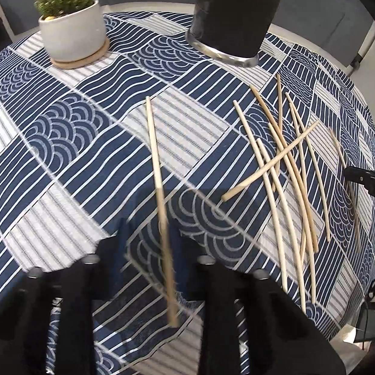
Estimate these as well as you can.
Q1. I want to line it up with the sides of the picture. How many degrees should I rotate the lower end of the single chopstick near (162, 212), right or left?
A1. turn it left by 7 deg

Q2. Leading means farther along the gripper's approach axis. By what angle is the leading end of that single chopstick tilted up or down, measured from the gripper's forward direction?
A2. up by 56 deg

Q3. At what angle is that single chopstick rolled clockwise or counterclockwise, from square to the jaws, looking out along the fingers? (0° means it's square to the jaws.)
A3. counterclockwise by 7 deg

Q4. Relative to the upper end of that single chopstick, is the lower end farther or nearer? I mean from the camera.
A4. nearer

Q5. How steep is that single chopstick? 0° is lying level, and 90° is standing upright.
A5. 0 deg

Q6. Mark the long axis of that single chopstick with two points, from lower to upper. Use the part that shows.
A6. (173, 326) and (147, 96)

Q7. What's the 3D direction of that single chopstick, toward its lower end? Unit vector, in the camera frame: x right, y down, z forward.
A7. x=0.16, y=0.95, z=-0.25

